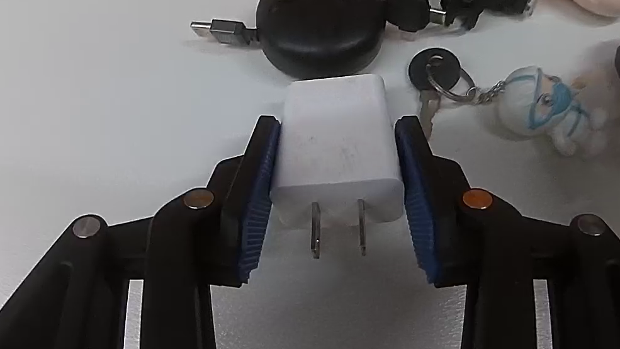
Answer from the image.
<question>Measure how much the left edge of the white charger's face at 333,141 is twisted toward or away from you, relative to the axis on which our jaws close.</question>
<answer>8 deg away from me</answer>
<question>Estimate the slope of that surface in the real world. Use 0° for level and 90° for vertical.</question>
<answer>17 deg</answer>
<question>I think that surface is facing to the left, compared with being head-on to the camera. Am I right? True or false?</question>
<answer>true</answer>
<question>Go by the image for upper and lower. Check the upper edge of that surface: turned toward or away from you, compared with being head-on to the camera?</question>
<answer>away from me</answer>
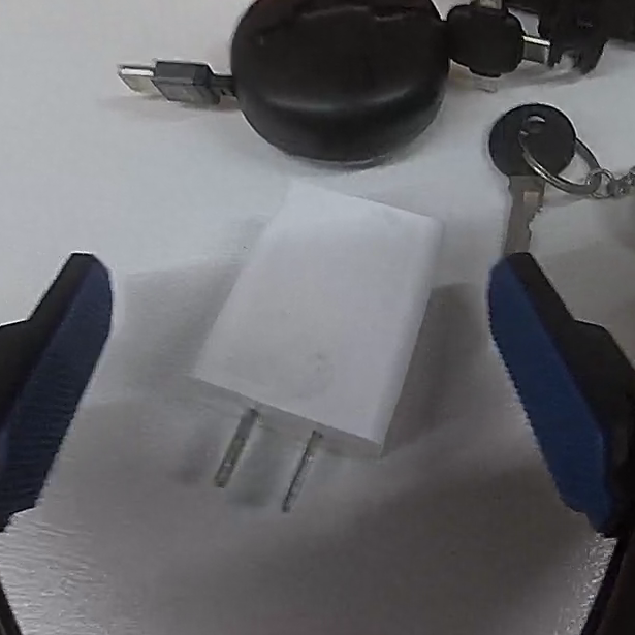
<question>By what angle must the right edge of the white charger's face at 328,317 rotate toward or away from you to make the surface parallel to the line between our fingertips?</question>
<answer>0 deg</answer>
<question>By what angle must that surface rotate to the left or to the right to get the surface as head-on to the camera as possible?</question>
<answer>turn it 3 deg to the left</answer>
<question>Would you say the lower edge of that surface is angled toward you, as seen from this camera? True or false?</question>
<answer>true</answer>
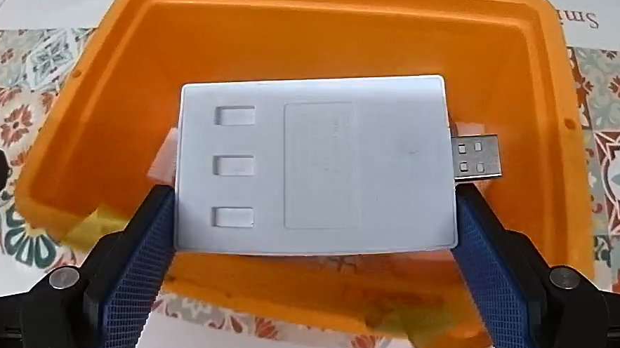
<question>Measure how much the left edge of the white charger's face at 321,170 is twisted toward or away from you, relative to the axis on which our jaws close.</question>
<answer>5 deg away from me</answer>
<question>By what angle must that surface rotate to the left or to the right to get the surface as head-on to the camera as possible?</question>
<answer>turn it 4 deg to the right</answer>
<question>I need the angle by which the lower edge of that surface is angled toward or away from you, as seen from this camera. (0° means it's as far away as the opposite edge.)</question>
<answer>7 deg toward me</answer>
